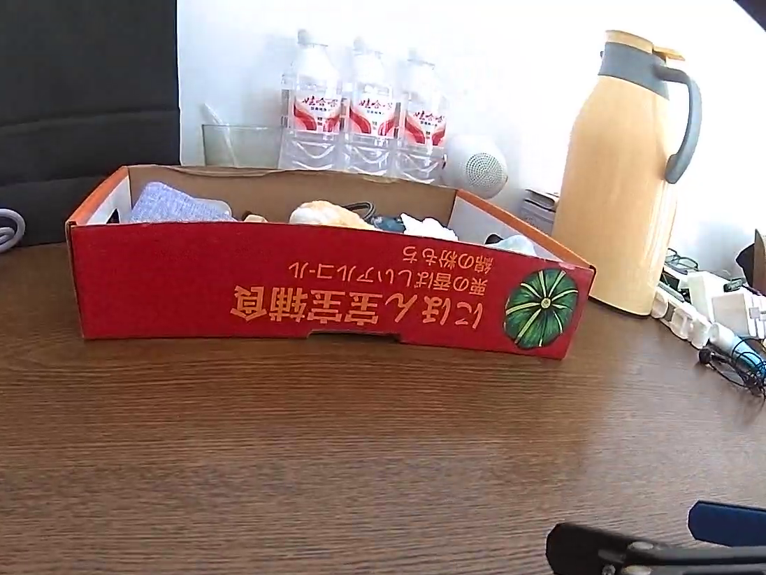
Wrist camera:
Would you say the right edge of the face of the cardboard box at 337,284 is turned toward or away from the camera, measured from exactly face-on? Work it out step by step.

Normal (right, down, forward): [0.27, 0.41, -0.87]
Result: Away

